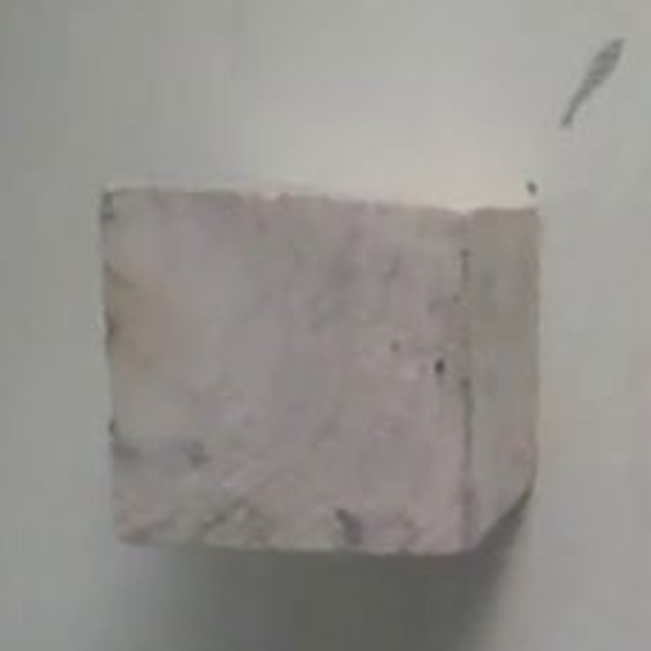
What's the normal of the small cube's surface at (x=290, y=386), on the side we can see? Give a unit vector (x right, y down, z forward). x=-0.30, y=0.09, z=-0.95
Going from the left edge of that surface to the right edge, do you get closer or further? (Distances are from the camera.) Closer
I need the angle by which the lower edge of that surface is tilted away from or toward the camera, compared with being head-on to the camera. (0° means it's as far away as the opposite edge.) 8 degrees away from the camera
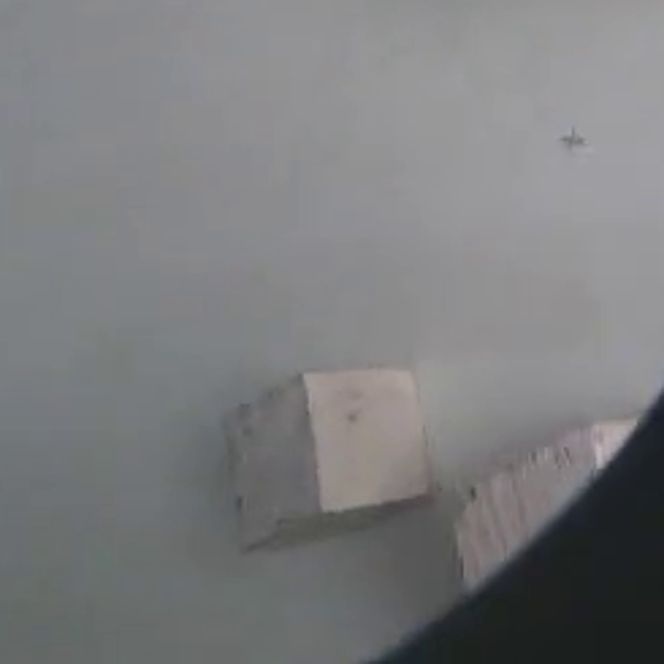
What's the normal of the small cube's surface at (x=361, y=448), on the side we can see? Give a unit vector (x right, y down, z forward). x=0.59, y=-0.26, z=-0.77
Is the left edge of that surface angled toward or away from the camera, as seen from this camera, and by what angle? 38 degrees toward the camera
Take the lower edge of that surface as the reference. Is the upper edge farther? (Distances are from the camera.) Yes
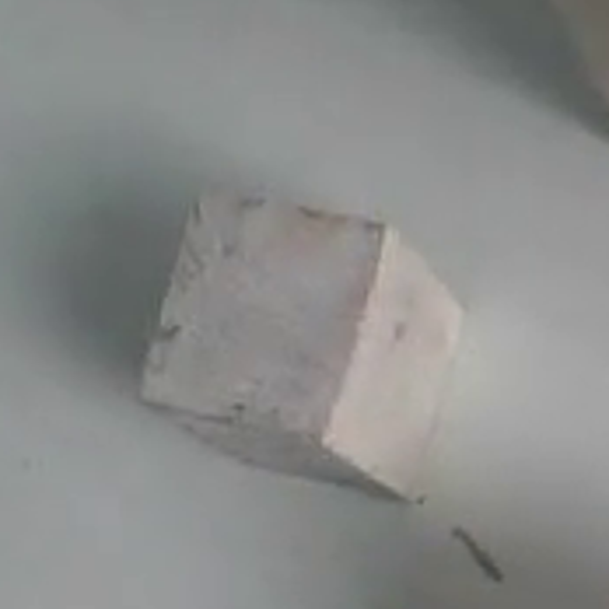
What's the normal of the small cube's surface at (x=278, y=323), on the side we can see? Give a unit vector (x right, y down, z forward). x=-0.42, y=-0.33, z=-0.85
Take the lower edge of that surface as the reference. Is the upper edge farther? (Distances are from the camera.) Yes
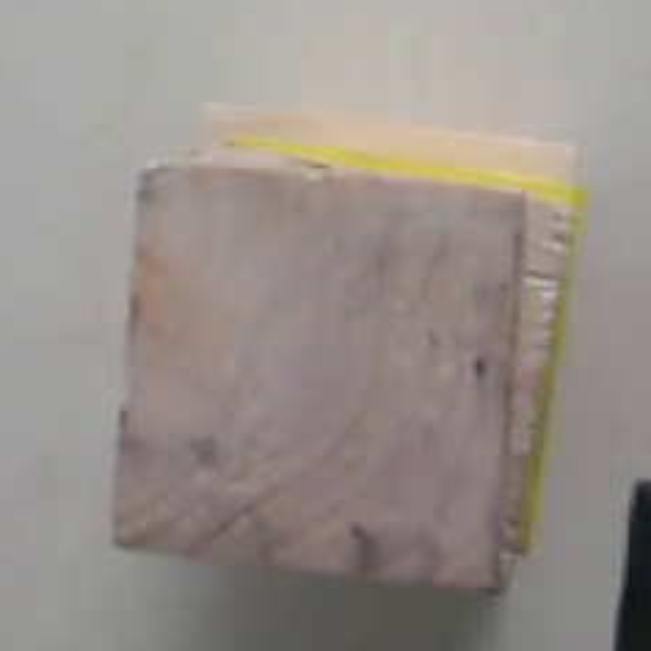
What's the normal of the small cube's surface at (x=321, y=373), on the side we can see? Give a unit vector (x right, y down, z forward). x=-0.11, y=-0.01, z=-0.99
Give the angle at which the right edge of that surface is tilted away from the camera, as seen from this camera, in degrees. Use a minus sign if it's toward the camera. -7
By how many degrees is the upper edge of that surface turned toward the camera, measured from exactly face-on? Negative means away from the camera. 2
